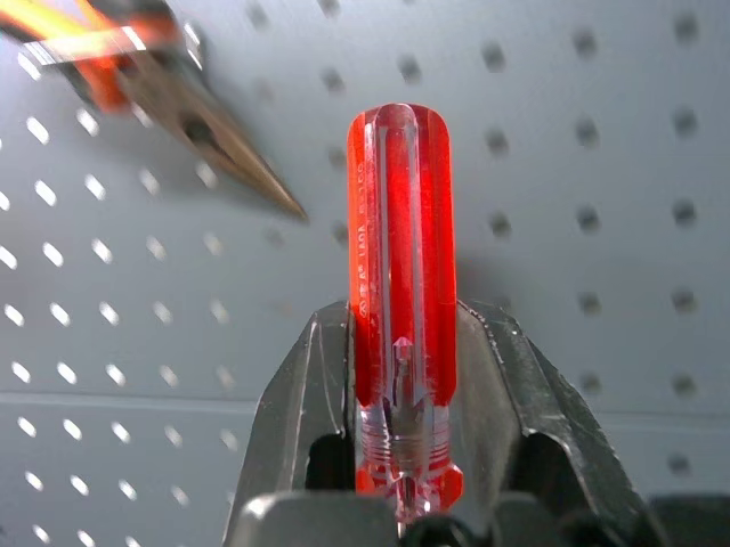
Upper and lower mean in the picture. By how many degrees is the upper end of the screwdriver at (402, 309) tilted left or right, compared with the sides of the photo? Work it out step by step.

Ends: upper (398, 103); lower (405, 528)
Result: 1 degree left

